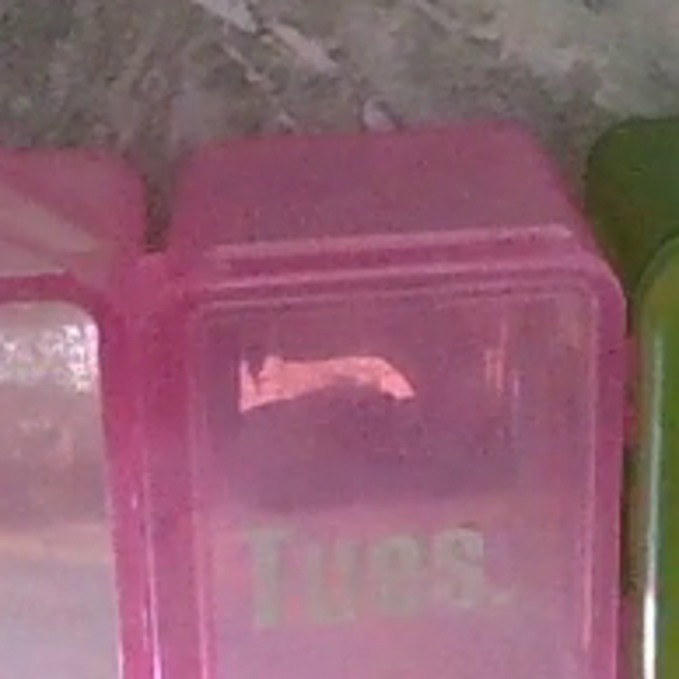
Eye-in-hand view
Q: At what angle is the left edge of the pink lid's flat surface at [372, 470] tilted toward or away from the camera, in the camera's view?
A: toward by 4 degrees
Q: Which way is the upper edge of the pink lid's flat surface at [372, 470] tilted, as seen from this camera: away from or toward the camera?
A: toward
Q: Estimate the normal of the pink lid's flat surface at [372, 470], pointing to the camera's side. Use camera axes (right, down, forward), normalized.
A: x=0.03, y=0.51, z=-0.86
